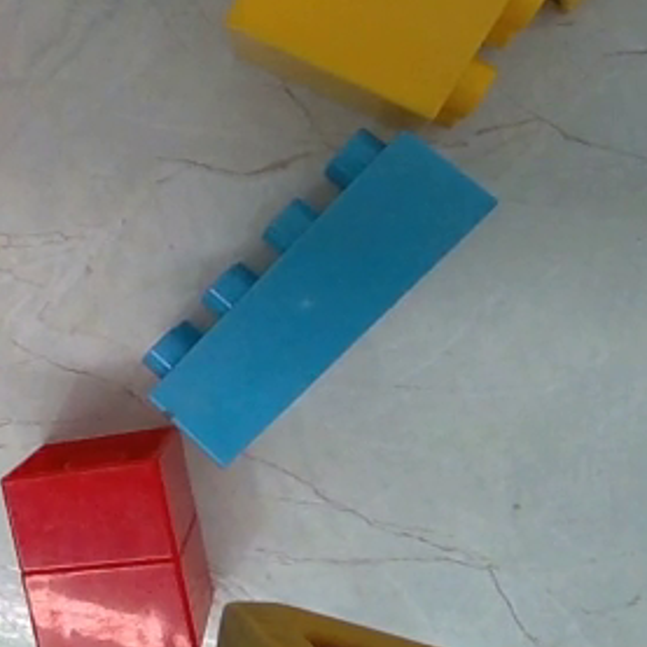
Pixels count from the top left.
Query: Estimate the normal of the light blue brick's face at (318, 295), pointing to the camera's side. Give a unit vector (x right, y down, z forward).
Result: (0.03, 0.10, -0.99)
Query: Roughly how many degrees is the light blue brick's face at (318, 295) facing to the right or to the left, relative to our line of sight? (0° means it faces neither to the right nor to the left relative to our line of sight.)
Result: right by 1°
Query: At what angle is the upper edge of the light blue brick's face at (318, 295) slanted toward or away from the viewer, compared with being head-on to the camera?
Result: toward by 4°
